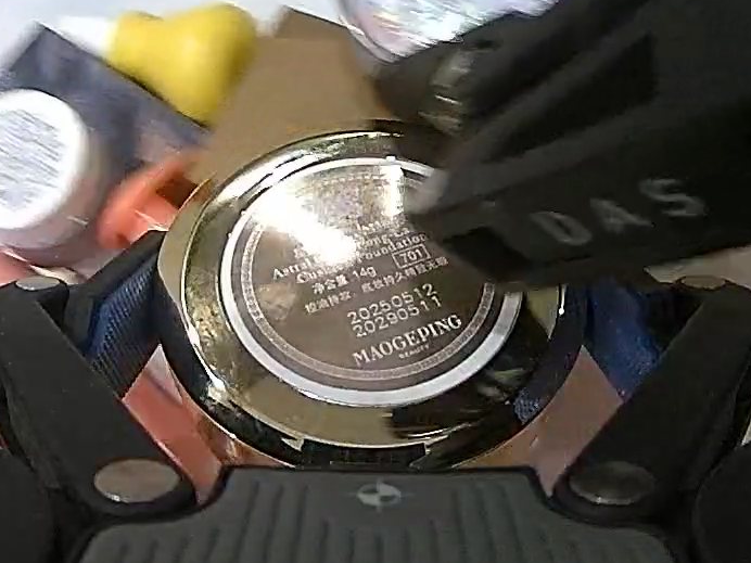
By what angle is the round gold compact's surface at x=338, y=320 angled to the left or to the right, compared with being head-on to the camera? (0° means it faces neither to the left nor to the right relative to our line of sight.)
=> Left by 3 degrees
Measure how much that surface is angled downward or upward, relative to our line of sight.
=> Up by 24 degrees
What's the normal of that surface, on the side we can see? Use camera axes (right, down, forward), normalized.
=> (-0.01, -0.46, -0.89)
